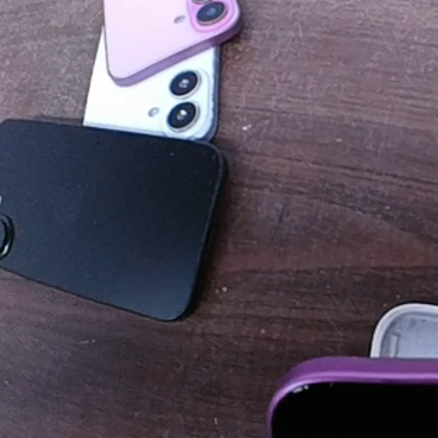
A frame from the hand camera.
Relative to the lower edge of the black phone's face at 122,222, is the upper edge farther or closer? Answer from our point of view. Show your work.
Normal (right, down, forward): (-0.38, -0.24, -0.90)
Result: Farther
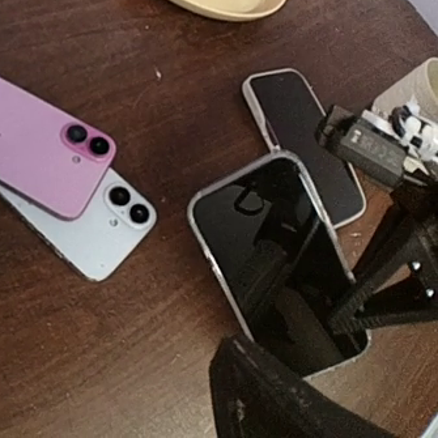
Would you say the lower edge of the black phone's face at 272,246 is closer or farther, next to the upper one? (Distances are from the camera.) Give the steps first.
Normal (right, down, forward): (-0.15, 0.37, -0.92)
Result: Farther
